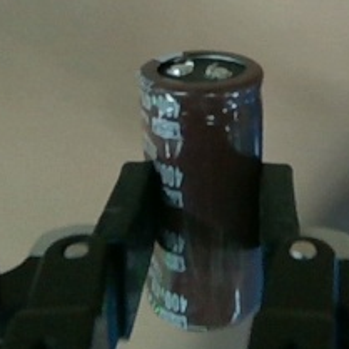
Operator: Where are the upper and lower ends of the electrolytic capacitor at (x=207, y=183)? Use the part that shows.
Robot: (x=206, y=52) and (x=208, y=330)
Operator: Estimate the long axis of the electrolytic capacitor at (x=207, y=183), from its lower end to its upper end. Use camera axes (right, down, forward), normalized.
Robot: [-0.03, -0.90, -0.44]
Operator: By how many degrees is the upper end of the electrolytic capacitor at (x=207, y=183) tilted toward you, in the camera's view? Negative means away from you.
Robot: 28
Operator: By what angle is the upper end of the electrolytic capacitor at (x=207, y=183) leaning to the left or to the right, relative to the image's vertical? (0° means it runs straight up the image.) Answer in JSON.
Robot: {"direction": "none", "degrees": 0}
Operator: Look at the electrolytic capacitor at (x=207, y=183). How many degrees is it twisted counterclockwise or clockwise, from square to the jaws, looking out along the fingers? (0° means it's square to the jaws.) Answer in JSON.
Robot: {"direction": "CW", "degrees": 1}
